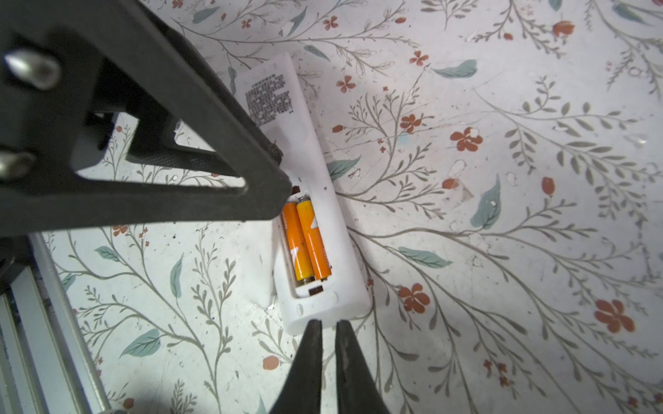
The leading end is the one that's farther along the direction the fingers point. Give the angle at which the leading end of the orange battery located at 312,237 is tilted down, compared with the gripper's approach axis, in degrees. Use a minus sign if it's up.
-41
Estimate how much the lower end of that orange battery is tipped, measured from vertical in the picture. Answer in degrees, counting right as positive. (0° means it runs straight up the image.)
14
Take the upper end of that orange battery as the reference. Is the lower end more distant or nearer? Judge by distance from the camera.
nearer
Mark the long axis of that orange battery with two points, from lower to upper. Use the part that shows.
323,278 and 302,197
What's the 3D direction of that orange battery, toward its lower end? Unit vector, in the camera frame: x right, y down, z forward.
(0.28, 0.90, -0.33)
